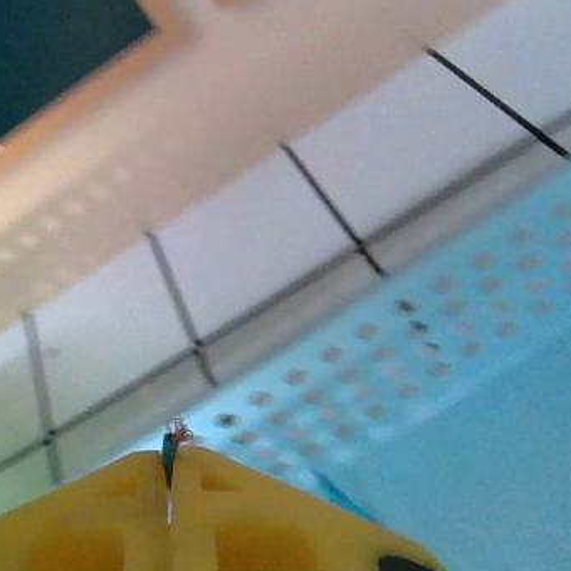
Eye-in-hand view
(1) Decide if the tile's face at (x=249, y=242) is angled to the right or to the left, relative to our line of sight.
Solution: Left
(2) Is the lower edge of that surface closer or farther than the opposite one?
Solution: Closer
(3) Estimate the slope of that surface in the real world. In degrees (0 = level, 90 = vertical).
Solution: 1°
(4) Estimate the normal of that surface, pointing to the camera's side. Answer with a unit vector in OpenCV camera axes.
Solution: [-0.36, -0.50, -0.79]
